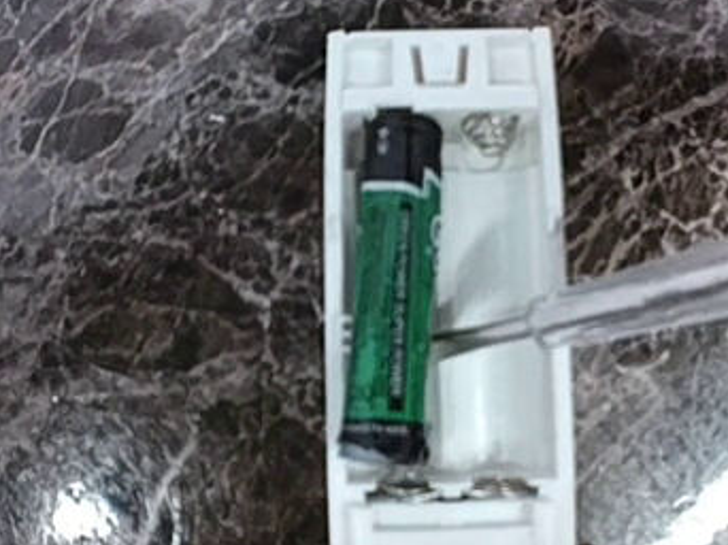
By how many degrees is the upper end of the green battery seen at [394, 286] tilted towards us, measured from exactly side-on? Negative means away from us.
-12
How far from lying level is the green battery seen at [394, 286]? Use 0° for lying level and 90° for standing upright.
5°.
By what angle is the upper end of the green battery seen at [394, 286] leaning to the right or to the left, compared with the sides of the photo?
To the right by 3°.
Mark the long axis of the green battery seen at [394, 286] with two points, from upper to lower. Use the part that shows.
[405, 109] and [384, 463]
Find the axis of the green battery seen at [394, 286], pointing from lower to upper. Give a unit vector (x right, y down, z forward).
x=0.07, y=-0.97, z=0.21
